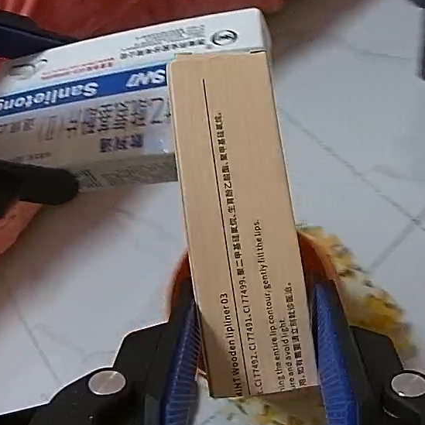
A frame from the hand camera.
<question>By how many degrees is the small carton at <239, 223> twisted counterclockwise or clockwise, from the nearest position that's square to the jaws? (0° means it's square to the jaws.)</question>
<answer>counterclockwise by 11 degrees</answer>
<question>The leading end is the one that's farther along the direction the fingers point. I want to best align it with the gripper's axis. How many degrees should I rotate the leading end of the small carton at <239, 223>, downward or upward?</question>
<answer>turn it downward by 63 degrees</answer>
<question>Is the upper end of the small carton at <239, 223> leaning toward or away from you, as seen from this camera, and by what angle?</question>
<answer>away from me by 8 degrees</answer>
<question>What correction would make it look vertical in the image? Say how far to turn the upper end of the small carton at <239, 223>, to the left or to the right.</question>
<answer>turn it to the right by 10 degrees</answer>
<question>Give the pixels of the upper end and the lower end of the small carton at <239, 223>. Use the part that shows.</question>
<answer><211, 52> and <269, 394></answer>
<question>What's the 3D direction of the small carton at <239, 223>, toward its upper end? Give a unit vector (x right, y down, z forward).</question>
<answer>[-0.15, -0.98, 0.15]</answer>
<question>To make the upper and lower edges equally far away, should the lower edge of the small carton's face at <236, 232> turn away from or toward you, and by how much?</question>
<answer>turn it away from me by 5 degrees</answer>
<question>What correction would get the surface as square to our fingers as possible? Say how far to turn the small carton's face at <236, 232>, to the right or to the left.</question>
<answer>turn it to the right by 3 degrees</answer>
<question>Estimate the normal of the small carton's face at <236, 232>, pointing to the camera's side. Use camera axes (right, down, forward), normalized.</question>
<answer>[-0.11, -0.12, -0.99]</answer>
